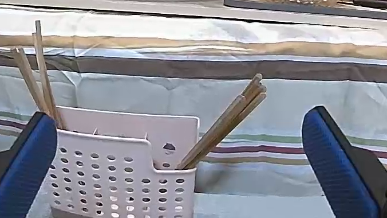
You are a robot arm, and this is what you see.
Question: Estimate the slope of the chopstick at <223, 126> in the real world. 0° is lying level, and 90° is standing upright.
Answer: 56 degrees

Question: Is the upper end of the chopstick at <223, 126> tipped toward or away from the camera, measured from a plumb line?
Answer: toward the camera

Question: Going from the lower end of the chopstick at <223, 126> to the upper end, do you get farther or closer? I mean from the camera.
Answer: closer

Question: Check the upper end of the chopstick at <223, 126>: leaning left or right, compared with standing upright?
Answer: right

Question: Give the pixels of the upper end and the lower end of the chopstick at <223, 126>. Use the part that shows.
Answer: <266, 80> and <179, 170>

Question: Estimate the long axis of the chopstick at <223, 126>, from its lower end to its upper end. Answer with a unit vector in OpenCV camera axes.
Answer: (0.50, -0.60, -0.63)

